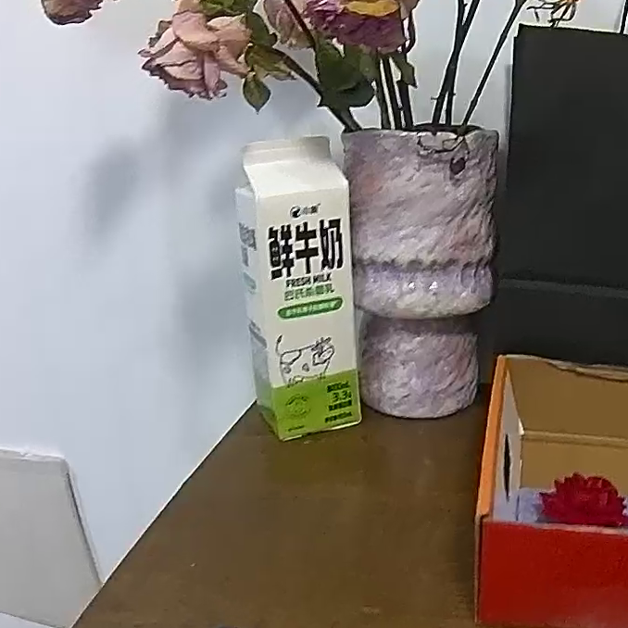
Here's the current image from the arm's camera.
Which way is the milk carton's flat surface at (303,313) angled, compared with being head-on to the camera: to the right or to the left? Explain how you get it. Normal (right, down, forward): x=0.31, y=0.25, z=-0.92
Result: right
